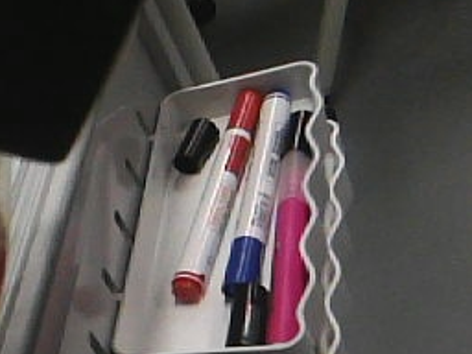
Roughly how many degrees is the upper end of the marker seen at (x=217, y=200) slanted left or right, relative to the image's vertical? 18° right
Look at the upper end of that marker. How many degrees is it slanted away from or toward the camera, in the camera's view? 44° away from the camera
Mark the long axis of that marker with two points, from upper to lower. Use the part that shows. (x=254, y=90) and (x=182, y=304)
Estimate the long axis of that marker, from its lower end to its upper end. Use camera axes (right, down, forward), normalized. [0.19, -0.68, 0.71]
